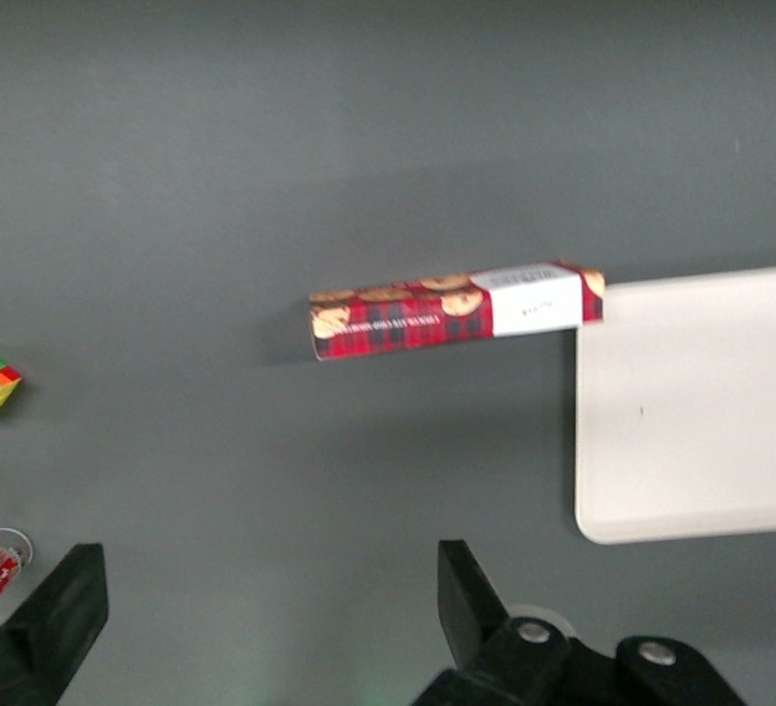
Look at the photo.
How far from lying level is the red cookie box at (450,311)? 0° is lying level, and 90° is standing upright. 2°
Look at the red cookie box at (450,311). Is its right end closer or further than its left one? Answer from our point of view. further
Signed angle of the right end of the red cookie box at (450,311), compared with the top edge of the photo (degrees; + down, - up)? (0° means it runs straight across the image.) -9
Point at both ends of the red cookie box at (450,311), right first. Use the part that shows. (605,286) and (312,334)
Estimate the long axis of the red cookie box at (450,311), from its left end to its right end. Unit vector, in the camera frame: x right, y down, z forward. [0.98, -0.16, 0.11]
